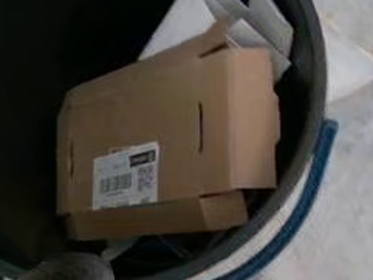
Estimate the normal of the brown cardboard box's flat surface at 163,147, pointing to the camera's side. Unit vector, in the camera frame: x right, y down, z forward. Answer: [-0.74, -0.07, -0.67]
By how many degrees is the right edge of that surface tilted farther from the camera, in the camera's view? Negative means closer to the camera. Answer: -50
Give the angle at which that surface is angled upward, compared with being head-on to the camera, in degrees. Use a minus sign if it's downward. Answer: 6
